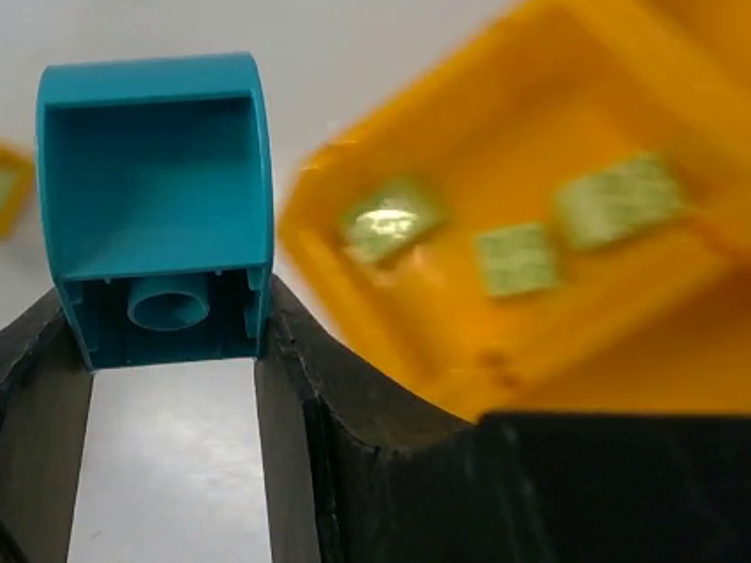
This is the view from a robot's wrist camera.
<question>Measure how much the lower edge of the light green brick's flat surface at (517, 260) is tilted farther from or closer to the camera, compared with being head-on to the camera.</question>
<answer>closer to the camera by 9°</answer>
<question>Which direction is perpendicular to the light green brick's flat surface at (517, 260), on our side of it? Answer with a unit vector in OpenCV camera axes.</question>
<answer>(-0.21, -0.13, -0.97)</answer>
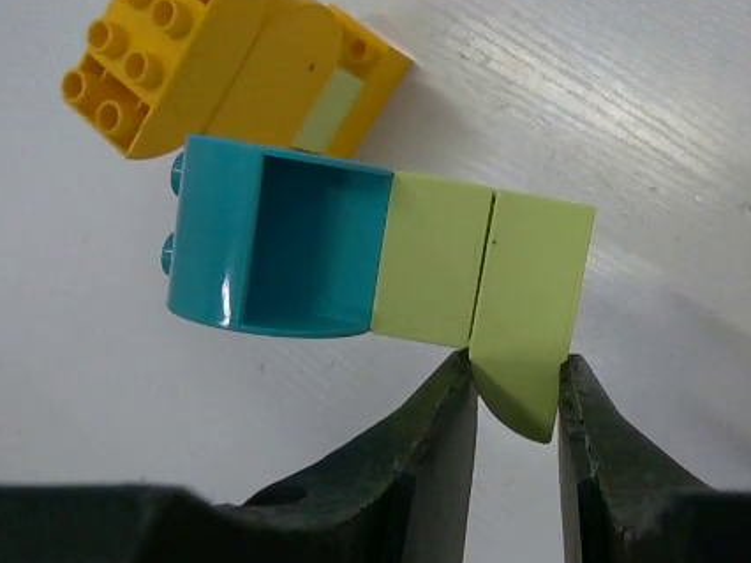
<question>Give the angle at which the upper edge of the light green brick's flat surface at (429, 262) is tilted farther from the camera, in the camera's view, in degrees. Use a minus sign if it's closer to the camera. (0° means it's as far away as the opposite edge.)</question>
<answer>-3</answer>
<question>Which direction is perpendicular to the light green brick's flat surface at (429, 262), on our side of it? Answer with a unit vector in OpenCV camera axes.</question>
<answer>(-0.21, 0.09, -0.97)</answer>
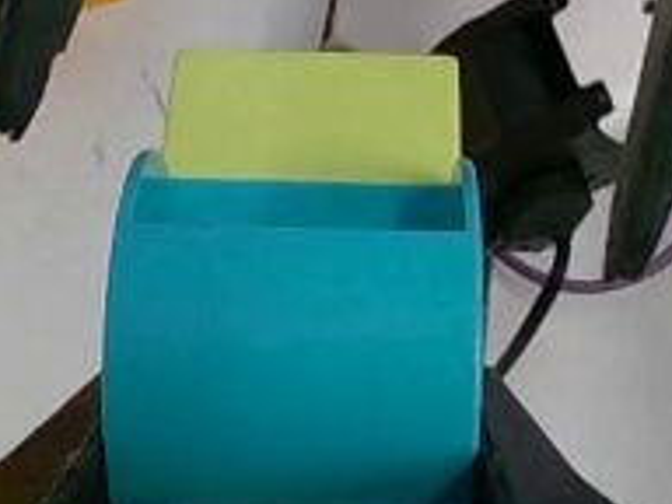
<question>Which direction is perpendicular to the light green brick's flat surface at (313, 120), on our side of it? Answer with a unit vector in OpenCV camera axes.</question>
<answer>(-0.03, -0.54, -0.84)</answer>
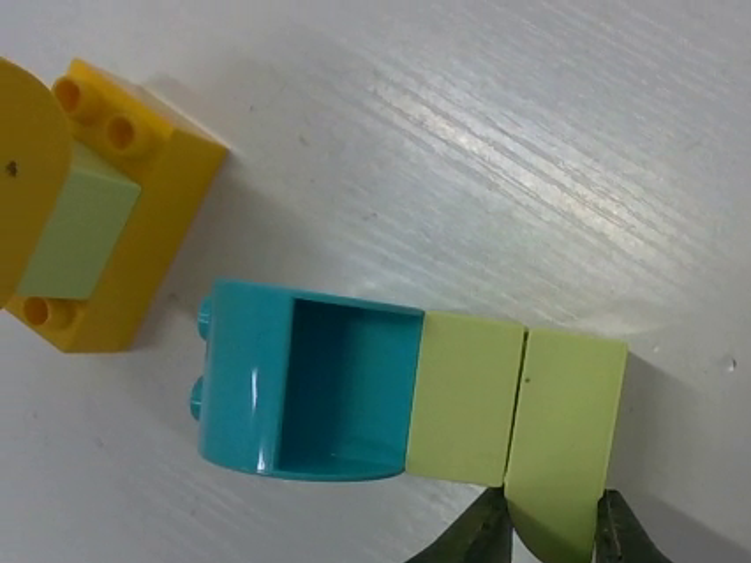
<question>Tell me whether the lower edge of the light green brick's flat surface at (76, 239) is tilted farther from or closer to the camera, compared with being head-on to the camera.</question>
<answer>farther from the camera</answer>
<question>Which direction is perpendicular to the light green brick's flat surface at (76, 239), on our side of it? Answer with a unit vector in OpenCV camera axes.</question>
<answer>(0.74, 0.53, -0.42)</answer>
